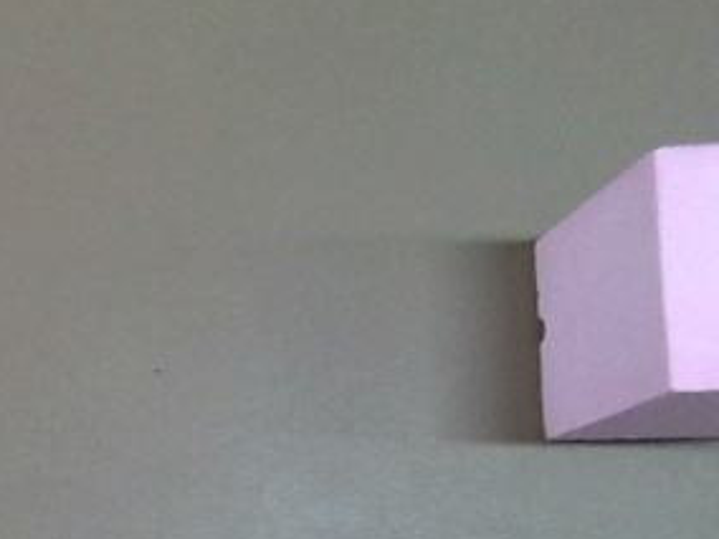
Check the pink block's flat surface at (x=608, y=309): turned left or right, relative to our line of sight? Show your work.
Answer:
Normal (right, down, forward): x=-0.95, y=-0.01, z=-0.30
Result: Left
